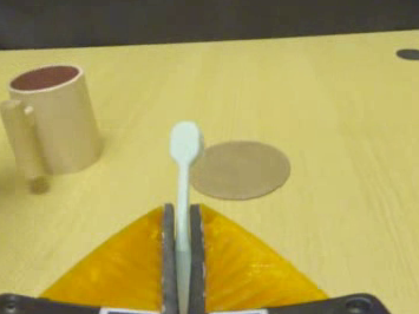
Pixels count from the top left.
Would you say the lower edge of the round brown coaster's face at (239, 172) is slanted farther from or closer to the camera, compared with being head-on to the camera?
Closer.
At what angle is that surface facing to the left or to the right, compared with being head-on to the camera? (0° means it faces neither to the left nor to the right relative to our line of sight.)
4 deg left.
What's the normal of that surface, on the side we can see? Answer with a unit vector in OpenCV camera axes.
[-0.09, -0.79, -0.61]
